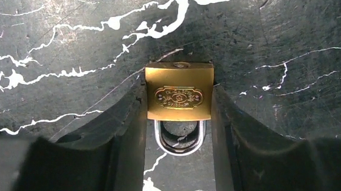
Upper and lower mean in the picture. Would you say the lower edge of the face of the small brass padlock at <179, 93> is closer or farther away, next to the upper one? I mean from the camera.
Farther away
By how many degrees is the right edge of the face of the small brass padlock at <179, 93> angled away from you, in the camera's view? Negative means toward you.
-3
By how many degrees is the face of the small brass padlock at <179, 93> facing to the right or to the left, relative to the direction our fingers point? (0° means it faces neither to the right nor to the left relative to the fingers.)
3° left
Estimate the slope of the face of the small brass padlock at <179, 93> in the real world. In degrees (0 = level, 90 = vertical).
5°
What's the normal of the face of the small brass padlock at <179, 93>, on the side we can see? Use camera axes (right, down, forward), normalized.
(-0.09, 0.34, -0.94)
